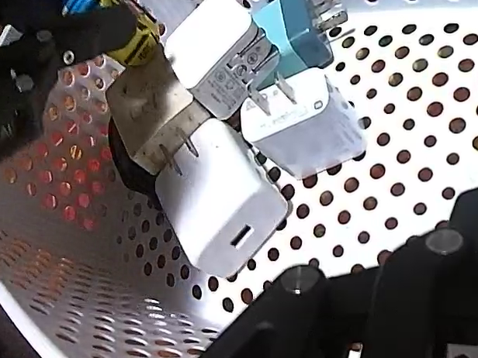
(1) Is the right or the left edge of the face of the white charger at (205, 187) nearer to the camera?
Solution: The right edge
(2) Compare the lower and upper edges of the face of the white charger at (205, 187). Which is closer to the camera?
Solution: The lower edge
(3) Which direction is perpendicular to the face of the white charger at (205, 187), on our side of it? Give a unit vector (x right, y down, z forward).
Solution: x=-0.55, y=-0.30, z=-0.78
